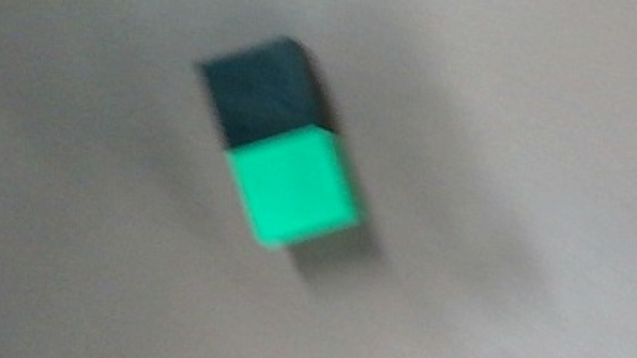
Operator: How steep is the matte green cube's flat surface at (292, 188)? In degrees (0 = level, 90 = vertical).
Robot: 6 degrees.
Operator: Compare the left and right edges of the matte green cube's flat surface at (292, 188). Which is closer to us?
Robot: Right.
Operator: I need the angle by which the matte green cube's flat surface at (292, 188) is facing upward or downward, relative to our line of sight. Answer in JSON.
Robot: {"direction": "up", "degrees": 5}
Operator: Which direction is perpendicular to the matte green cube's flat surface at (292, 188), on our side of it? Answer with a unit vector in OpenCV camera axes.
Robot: (-0.23, -0.10, -0.97)
